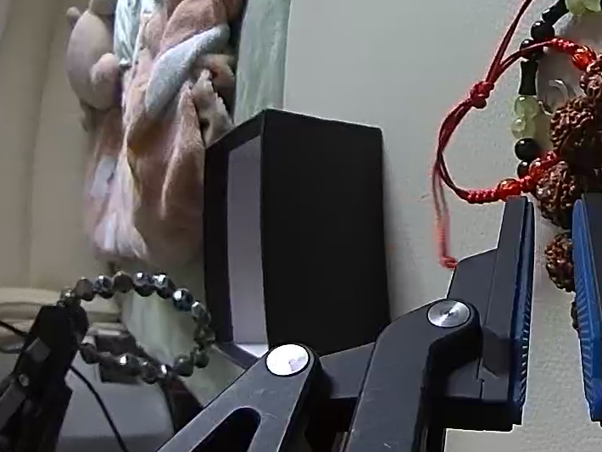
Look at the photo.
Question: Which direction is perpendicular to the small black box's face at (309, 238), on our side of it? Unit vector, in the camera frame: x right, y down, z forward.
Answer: x=0.41, y=-0.04, z=-0.91

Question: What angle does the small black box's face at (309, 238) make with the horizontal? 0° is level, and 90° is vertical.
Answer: 88 degrees

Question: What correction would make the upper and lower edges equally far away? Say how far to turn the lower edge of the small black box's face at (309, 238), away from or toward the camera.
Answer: turn it 1 degree away from the camera

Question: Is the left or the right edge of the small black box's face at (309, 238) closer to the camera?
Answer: left

